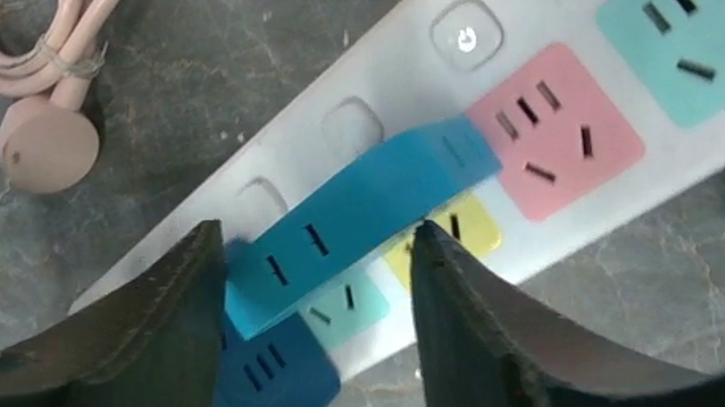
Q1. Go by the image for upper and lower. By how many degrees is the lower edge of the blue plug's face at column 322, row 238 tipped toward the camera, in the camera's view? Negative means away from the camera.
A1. -3

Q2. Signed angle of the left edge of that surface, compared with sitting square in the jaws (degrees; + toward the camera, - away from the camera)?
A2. -23

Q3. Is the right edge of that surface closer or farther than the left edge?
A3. closer

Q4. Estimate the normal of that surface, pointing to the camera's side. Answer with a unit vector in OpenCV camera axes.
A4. (-0.34, 0.00, -0.94)

